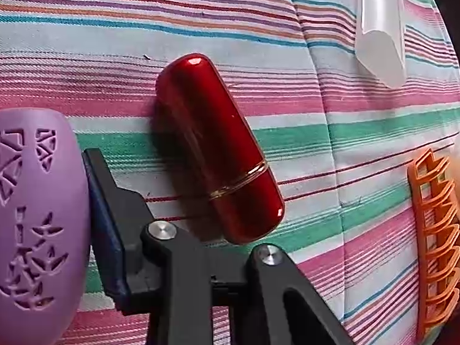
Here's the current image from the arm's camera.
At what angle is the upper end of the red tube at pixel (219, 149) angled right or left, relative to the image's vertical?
Left by 25 degrees.
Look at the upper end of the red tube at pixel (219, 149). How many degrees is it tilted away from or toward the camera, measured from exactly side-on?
Toward by 1 degree.
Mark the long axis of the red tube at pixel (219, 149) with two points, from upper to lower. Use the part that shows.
(174, 60) and (257, 241)
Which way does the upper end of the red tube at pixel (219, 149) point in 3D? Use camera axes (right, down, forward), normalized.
x=-0.44, y=-0.89, z=-0.08
